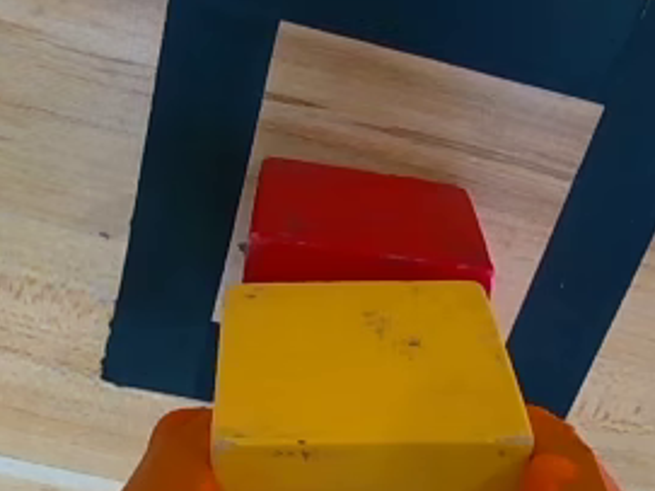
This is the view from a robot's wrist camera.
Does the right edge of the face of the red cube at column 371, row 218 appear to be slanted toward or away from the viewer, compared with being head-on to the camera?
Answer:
Away from the viewer.
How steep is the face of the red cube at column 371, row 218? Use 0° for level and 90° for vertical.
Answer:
89°.
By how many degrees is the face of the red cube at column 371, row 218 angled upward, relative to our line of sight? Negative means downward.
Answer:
68
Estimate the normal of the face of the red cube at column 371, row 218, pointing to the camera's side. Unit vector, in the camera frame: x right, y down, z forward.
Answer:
[0.14, -0.90, -0.40]
